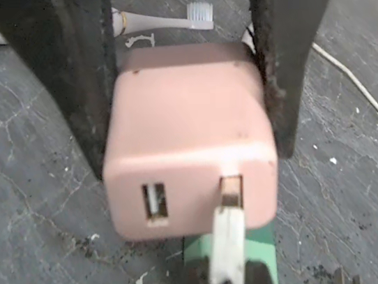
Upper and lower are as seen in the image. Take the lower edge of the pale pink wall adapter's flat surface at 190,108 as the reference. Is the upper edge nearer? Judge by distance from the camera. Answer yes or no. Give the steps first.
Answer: Normal (right, down, forward): (-0.09, -0.64, -0.77)
Result: no
